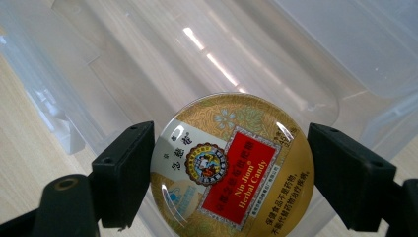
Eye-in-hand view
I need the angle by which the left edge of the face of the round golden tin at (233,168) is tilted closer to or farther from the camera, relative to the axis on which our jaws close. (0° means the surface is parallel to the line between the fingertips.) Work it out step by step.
Normal (right, down, forward): [-0.04, -0.02, -1.00]
Line between the fingertips: [1.00, 0.01, 0.01]
Result: 3 degrees farther

